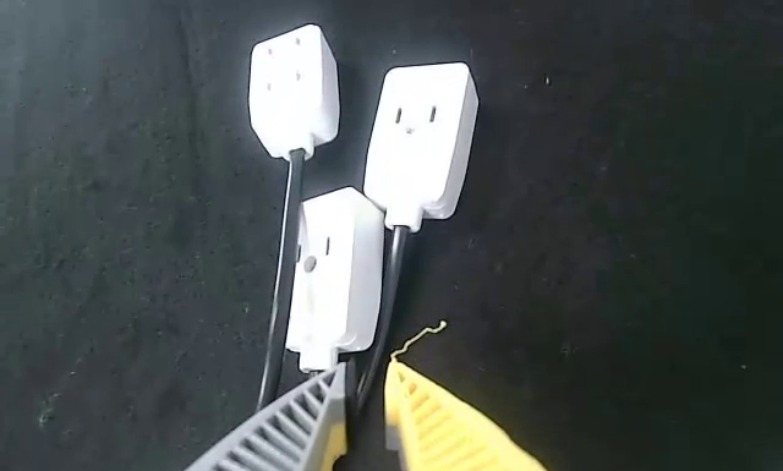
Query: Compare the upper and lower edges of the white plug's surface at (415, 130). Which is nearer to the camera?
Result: lower
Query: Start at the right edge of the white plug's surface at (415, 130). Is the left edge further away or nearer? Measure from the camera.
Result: further away
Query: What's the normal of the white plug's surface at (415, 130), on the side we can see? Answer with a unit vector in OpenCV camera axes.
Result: (-0.29, -0.38, -0.88)
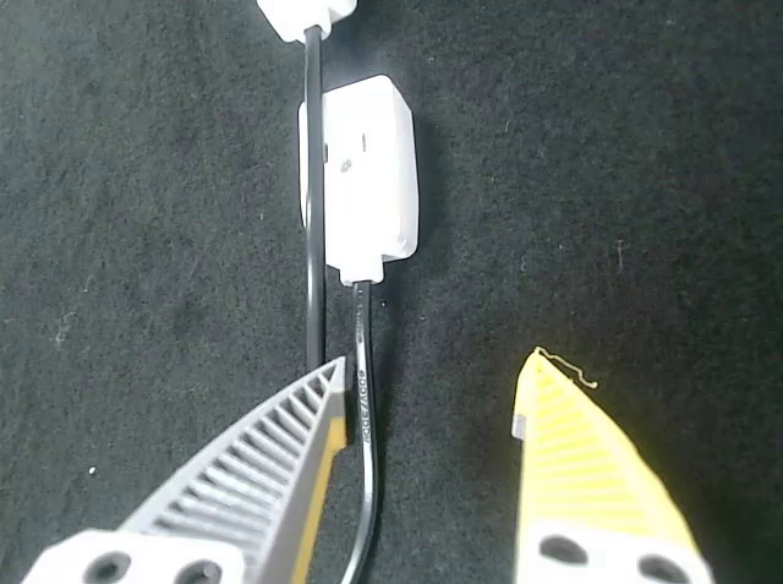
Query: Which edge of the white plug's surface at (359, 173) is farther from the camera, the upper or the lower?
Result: upper
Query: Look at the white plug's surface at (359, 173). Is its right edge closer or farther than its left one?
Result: closer
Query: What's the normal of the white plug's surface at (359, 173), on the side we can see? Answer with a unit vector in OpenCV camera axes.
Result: (-0.29, -0.13, -0.95)
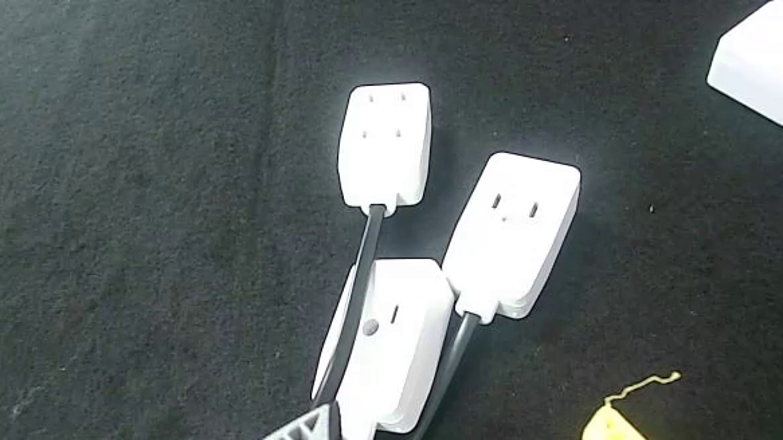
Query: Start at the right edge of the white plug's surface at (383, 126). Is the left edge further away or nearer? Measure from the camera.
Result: further away
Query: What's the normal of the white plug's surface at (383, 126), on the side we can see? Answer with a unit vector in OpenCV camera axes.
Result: (-0.11, -0.65, -0.75)
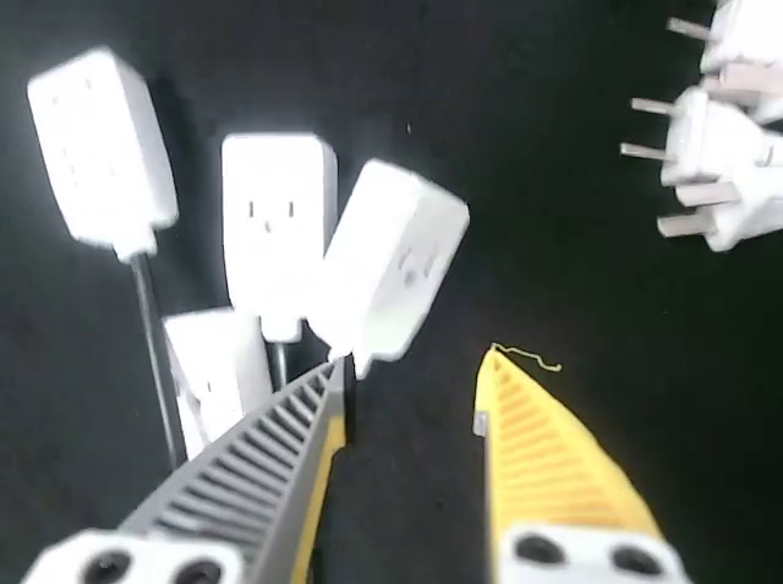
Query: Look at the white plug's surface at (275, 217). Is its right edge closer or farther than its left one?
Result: closer
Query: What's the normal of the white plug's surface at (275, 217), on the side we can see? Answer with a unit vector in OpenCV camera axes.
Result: (-0.11, 0.13, -0.98)
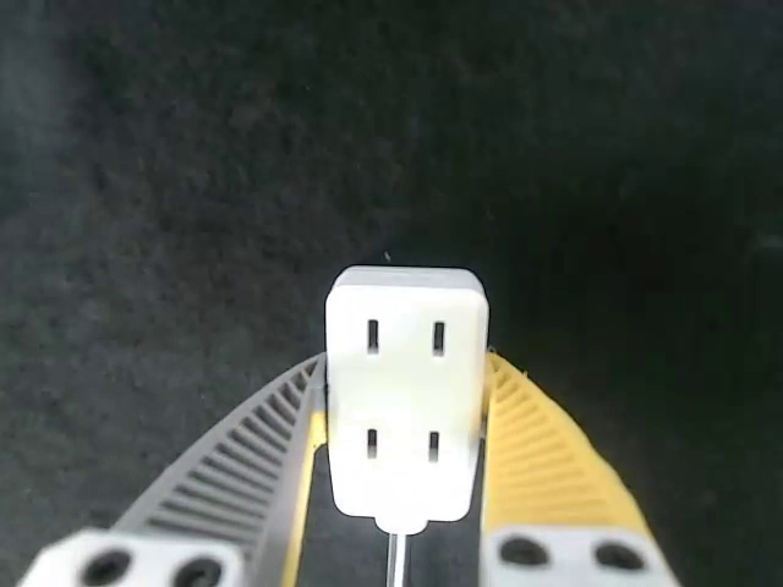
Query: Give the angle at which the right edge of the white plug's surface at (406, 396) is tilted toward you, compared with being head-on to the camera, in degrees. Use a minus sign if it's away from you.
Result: 3
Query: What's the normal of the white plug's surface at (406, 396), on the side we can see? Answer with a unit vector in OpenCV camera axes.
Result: (-0.07, 0.28, -0.96)
